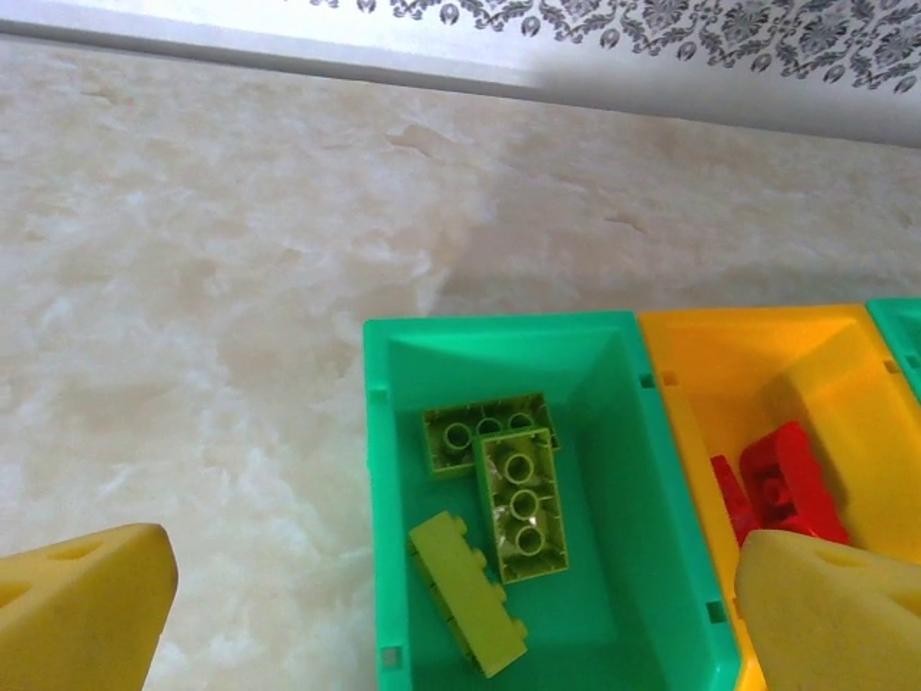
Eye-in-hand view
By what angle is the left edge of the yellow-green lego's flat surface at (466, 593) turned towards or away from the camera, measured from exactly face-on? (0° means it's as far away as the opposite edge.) 8° towards
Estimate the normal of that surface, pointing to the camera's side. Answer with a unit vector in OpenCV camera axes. (0.13, -0.48, -0.87)
